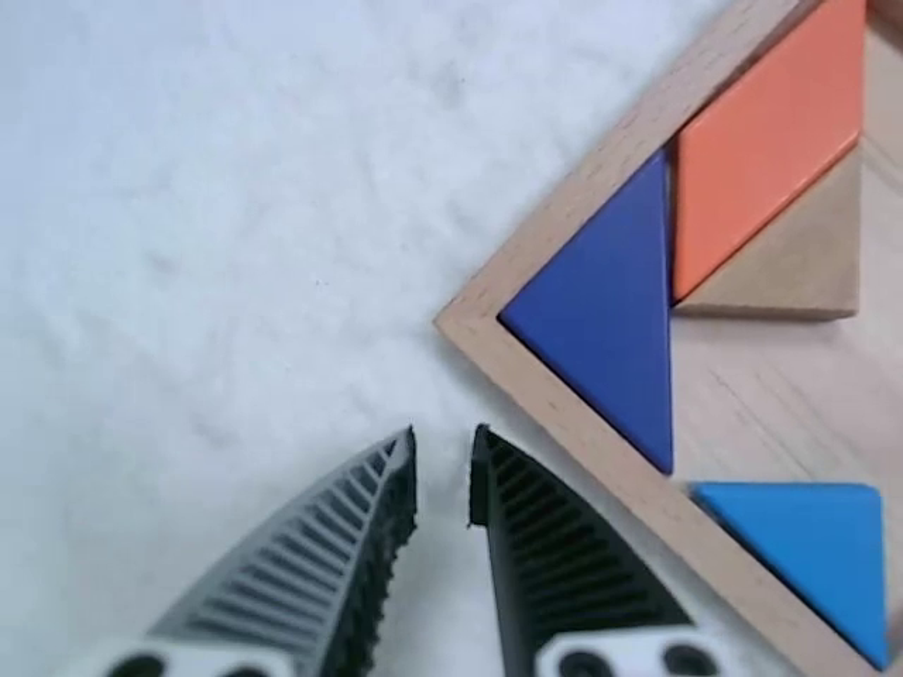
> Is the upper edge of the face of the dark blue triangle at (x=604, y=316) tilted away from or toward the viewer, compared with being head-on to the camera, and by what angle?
away from the viewer by 4 degrees
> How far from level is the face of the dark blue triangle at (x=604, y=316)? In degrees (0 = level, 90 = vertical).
1 degree
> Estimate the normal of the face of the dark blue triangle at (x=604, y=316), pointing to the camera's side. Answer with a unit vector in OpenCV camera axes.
[-0.13, -0.04, -0.99]
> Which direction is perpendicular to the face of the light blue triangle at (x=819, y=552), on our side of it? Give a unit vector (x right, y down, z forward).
[-0.11, -0.07, -0.99]
